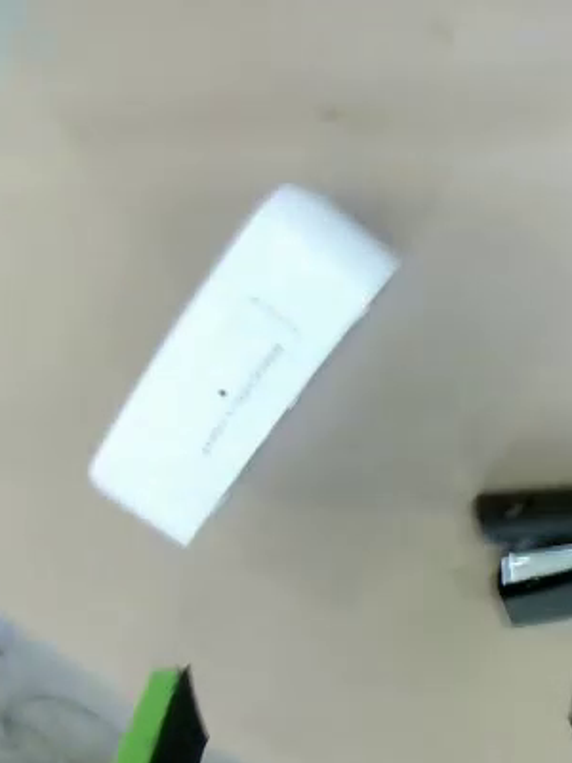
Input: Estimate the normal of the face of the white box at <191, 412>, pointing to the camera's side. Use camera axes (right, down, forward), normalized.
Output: (-0.23, 0.23, -0.95)
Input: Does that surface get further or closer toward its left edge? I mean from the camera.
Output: Further
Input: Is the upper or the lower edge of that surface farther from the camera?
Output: Lower
